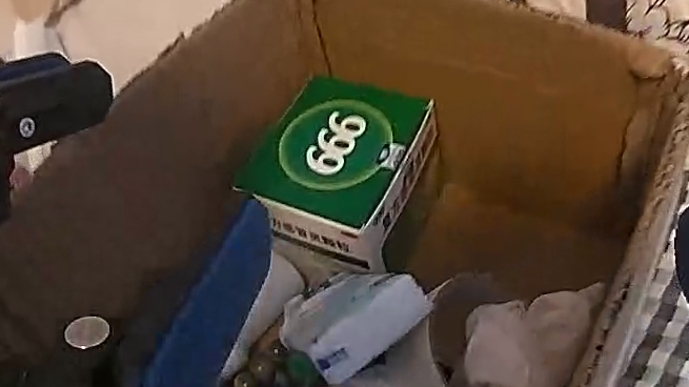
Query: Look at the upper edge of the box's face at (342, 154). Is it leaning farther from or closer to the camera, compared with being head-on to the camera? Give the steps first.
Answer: Normal (right, down, forward): x=-0.18, y=-0.58, z=-0.79
Result: Farther.
